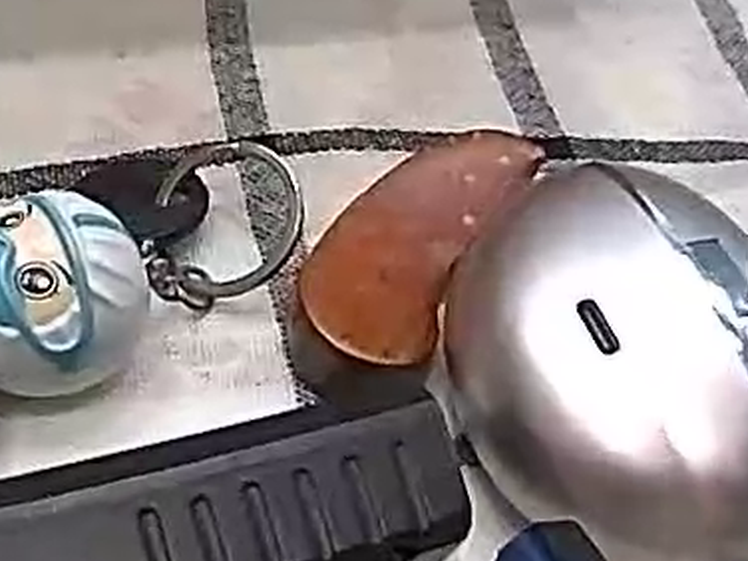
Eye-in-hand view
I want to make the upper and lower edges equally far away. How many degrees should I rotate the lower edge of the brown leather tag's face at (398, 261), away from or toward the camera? Turn it away from the camera by 41°
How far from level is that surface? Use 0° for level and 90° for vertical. 1°
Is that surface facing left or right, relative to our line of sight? Right
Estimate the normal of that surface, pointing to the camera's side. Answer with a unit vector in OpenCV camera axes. (0.19, -0.63, -0.75)
